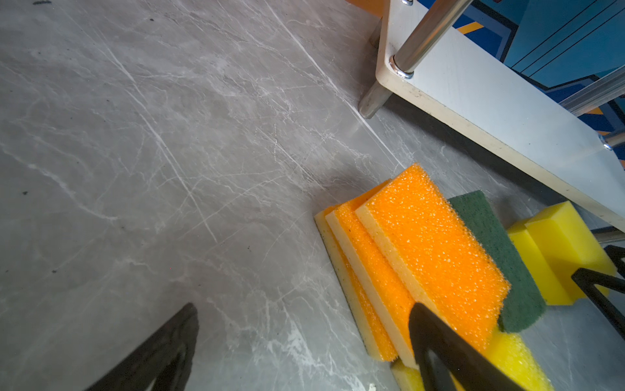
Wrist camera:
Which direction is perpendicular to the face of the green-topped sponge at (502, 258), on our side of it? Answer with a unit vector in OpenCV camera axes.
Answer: x=0.35, y=-0.37, z=-0.86
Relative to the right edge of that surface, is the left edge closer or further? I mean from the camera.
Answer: closer
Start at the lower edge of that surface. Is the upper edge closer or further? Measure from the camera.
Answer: further
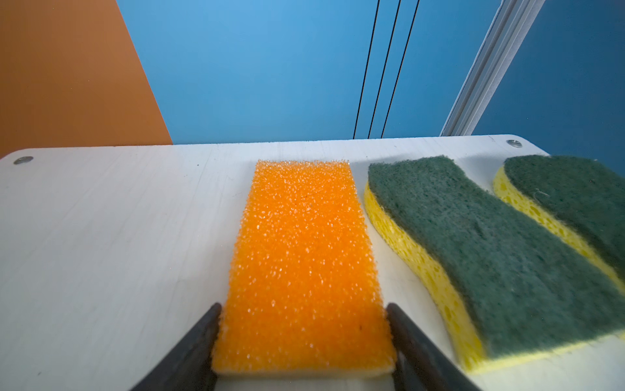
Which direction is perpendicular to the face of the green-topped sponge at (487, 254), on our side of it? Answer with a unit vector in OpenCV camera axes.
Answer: x=0.03, y=-0.73, z=-0.69
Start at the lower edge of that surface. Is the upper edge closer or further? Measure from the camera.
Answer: further
